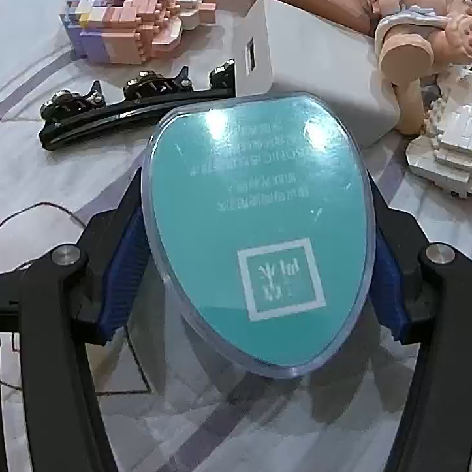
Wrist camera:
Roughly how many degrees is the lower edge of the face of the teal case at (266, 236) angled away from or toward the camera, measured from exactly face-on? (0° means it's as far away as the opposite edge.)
16° toward
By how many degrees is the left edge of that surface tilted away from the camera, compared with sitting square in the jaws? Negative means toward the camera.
-1
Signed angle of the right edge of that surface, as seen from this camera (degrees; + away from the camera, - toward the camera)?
5
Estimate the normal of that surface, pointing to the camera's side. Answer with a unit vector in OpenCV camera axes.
[0.01, -0.28, -0.96]
